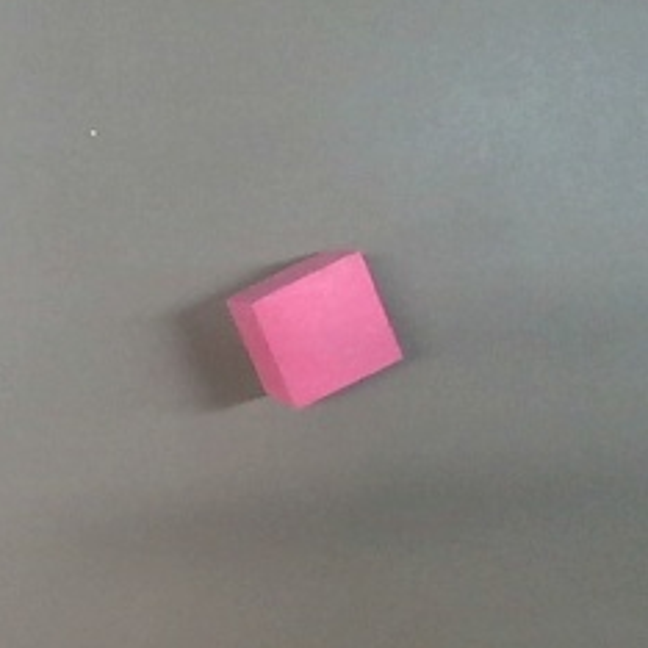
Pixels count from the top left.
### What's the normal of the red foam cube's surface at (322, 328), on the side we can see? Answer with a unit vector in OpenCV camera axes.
(0.26, 0.05, -0.96)

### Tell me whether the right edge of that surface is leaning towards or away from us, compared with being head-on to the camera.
Away.

